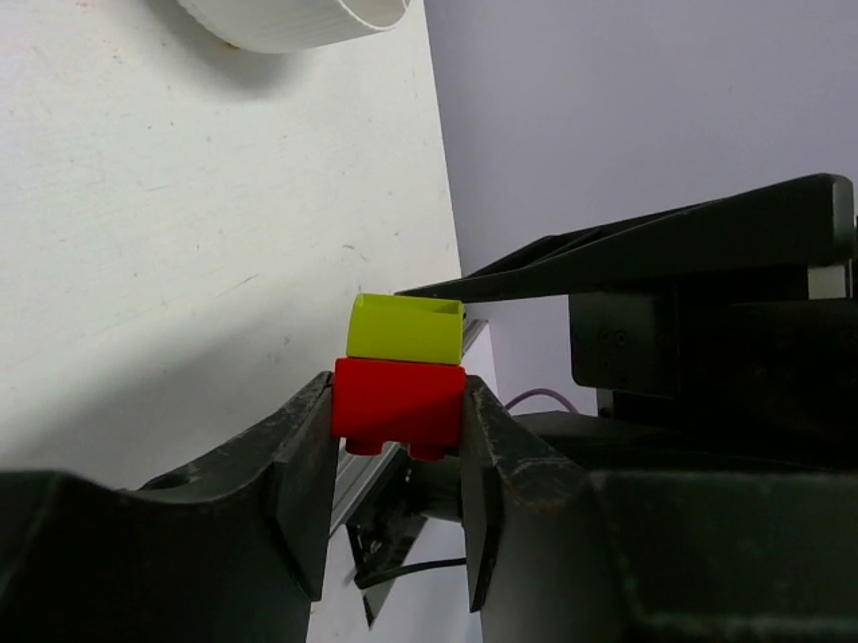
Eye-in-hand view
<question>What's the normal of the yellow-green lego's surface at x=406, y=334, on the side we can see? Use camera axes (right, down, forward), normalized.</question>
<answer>(0.03, -0.33, -0.94)</answer>
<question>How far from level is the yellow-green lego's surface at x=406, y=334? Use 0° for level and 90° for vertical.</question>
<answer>66°</answer>
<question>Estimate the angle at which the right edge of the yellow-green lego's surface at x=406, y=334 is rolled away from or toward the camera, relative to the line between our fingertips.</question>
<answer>away by 1°</answer>
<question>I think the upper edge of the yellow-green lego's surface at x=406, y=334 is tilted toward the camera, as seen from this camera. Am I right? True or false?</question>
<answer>false</answer>
